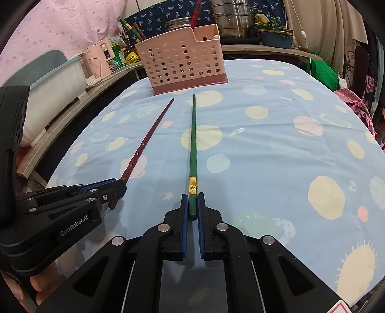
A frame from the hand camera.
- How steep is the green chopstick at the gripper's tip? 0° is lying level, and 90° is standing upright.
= 1°
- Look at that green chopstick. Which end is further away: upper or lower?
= upper
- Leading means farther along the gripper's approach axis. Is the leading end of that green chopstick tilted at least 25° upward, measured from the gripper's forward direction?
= yes
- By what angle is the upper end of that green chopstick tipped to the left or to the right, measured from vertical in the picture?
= right by 1°
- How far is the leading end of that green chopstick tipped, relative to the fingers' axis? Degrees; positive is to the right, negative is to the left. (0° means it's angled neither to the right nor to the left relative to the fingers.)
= 1
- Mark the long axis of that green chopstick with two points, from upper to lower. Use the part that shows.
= x=194, y=94 and x=192, y=219
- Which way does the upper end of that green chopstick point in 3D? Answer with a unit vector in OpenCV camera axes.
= x=0.02, y=-0.72, z=0.69
